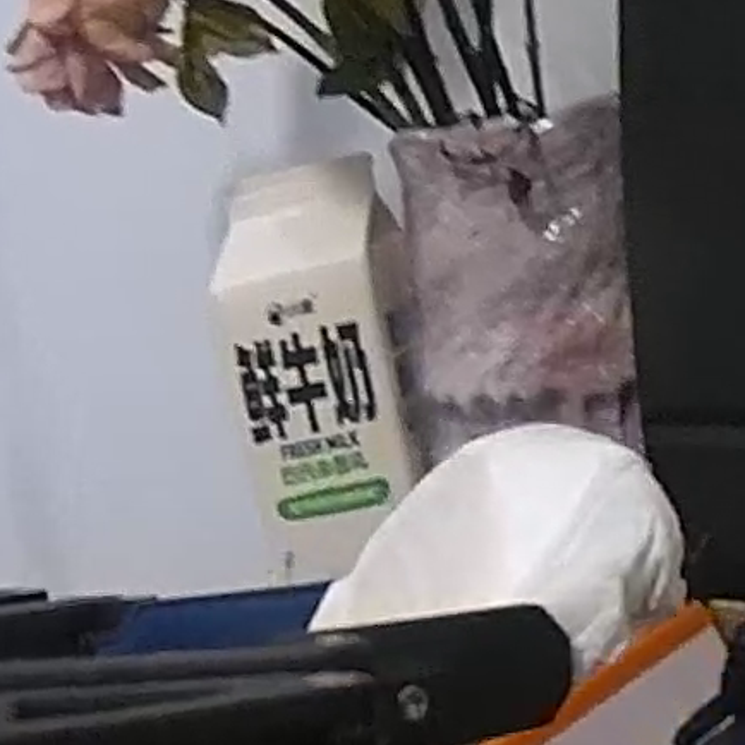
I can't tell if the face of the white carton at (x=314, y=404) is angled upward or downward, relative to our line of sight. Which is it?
down
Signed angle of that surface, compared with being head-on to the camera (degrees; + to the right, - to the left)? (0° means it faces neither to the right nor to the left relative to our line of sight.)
-18
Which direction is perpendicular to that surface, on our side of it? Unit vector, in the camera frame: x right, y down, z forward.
[-0.26, 0.19, -0.95]
